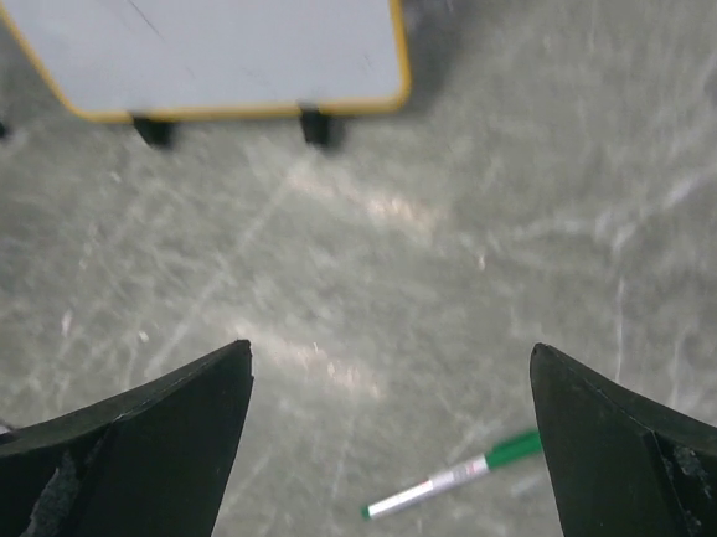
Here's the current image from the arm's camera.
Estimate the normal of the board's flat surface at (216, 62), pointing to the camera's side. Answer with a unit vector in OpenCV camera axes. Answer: (-0.30, 0.68, -0.66)
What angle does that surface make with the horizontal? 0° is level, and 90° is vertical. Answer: 47°
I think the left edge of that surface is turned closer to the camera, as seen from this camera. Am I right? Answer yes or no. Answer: no
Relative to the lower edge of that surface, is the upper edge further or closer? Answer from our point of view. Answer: closer
